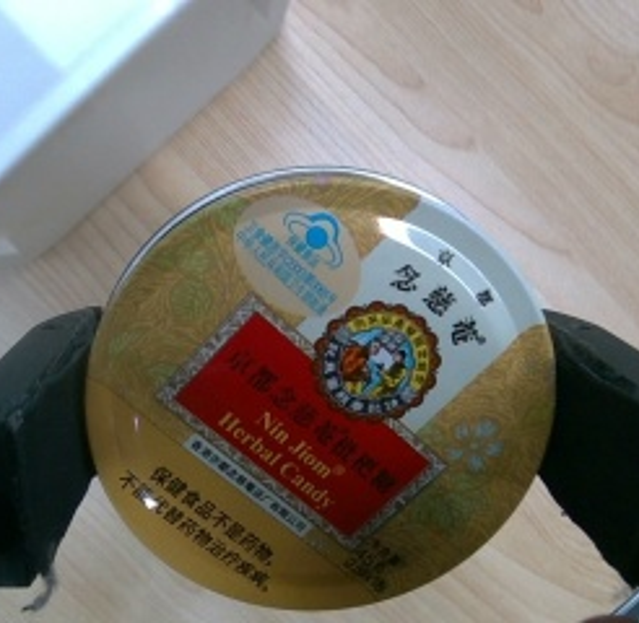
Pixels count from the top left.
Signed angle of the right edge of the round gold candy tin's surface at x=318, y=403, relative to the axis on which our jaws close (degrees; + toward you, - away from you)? -1
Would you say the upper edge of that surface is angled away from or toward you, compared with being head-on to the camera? Toward me
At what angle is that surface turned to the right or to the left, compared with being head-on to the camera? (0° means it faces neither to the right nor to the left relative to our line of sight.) 7° to the right
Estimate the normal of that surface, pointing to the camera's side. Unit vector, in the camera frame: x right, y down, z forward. x=0.12, y=0.20, z=-0.97
